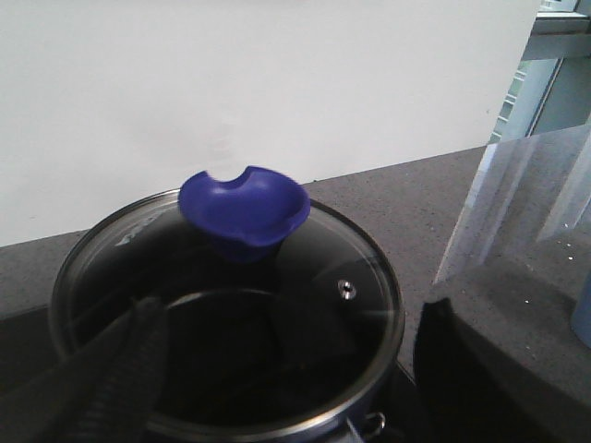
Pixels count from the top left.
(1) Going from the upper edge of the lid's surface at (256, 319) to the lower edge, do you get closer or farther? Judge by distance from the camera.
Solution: Closer
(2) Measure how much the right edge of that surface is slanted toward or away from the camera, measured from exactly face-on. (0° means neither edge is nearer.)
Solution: 2 degrees away
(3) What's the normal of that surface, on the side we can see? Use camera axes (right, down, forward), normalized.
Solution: x=0.08, y=-0.81, z=-0.58
